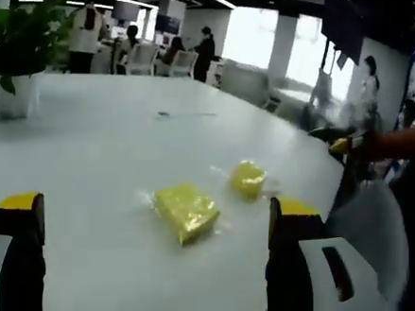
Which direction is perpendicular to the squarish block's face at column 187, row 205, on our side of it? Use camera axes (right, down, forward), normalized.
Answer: [0.32, -0.79, -0.52]
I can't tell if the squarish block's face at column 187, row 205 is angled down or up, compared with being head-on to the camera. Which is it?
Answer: Up
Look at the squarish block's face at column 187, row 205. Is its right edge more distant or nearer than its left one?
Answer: More distant
